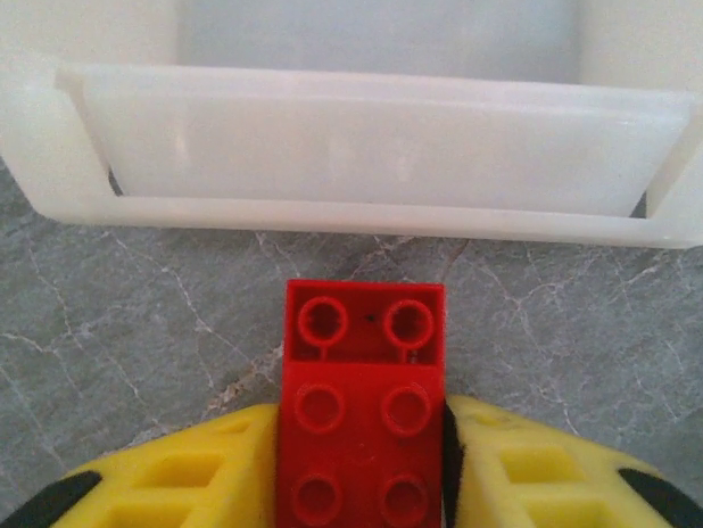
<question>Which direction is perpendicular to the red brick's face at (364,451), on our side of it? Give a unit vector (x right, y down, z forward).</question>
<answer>(-0.01, -0.06, -1.00)</answer>
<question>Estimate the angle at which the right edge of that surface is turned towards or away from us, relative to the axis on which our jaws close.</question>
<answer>2 deg away</answer>
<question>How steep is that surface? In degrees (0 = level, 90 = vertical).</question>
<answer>1 deg</answer>
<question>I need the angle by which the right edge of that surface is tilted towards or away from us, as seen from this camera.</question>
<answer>1 deg away</answer>
